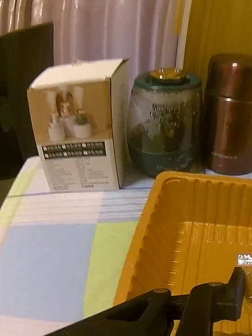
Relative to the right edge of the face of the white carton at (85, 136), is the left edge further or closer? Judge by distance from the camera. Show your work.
Normal (right, down, forward): x=-0.14, y=0.57, z=-0.81
Result: Further
